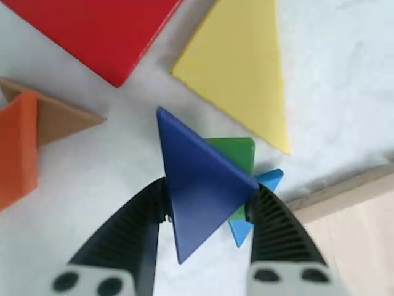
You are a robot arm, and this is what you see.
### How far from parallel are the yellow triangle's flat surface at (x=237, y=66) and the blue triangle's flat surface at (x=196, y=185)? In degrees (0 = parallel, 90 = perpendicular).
9°

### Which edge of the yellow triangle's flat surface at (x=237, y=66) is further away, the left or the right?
The right edge

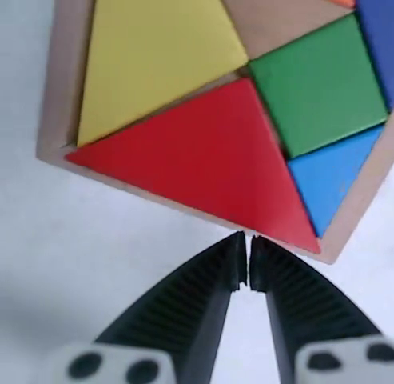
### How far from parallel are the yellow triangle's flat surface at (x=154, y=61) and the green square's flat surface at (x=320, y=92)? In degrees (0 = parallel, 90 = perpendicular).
3°

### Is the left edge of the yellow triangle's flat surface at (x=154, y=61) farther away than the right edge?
Yes

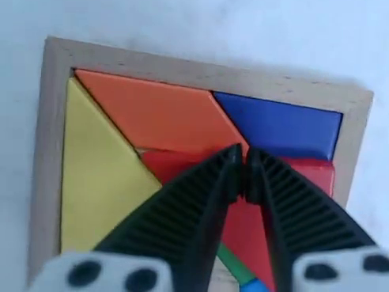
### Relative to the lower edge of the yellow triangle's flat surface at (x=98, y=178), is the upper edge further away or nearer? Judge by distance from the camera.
Nearer

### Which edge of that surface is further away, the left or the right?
The left edge

